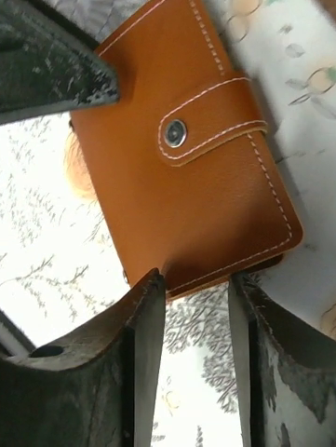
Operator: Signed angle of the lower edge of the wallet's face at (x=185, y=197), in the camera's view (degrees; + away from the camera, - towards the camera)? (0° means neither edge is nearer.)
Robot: 1
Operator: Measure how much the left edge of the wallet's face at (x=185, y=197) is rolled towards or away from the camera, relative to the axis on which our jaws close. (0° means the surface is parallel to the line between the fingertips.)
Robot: 31° away.
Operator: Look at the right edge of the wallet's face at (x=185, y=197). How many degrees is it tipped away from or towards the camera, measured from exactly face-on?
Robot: 33° towards.
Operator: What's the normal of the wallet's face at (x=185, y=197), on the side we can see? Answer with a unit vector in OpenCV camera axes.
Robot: (-0.59, 0.06, -0.81)
